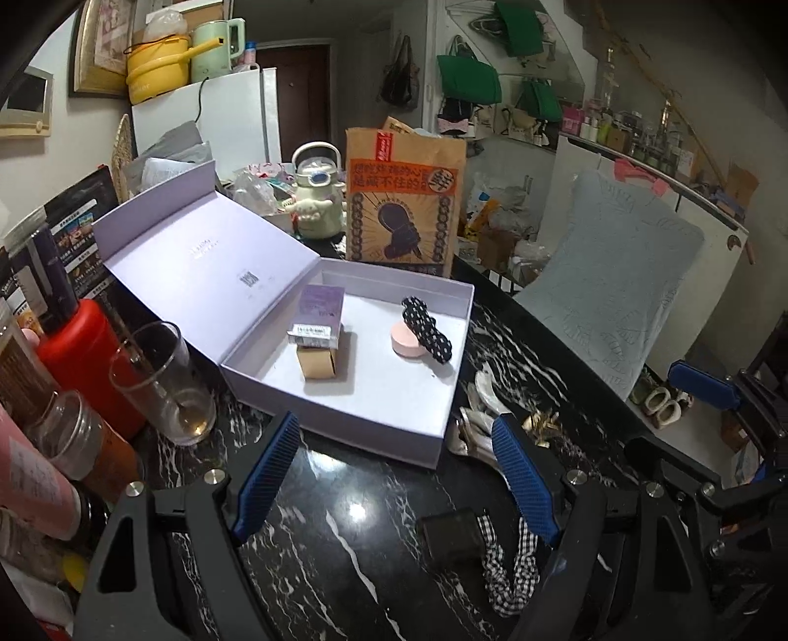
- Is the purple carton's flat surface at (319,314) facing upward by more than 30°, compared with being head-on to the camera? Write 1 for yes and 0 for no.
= 1
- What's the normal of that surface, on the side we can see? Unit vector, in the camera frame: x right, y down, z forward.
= x=0.14, y=-0.75, z=-0.65
